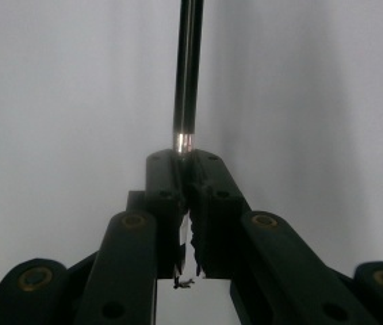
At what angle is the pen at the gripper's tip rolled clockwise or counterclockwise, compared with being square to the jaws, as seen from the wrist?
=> 2° CW
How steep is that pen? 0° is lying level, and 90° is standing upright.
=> 5°
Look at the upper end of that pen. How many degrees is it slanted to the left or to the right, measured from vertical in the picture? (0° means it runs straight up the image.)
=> 3° right
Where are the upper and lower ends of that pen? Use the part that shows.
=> (x=191, y=0) and (x=183, y=152)
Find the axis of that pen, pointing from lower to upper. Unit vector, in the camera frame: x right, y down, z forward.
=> (0.06, -0.98, -0.20)
